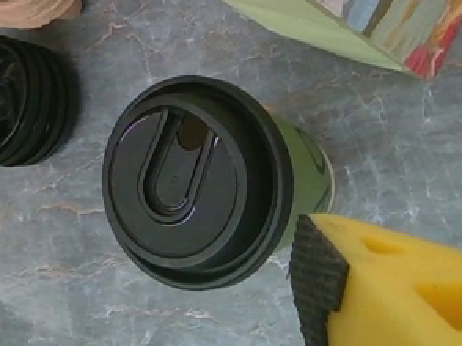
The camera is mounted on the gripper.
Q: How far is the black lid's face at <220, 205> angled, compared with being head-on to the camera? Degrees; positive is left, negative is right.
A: 30
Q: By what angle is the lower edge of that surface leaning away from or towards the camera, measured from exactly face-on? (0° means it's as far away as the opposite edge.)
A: Towards the camera by 2 degrees.
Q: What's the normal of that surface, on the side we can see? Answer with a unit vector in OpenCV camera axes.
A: [-0.49, -0.07, -0.87]
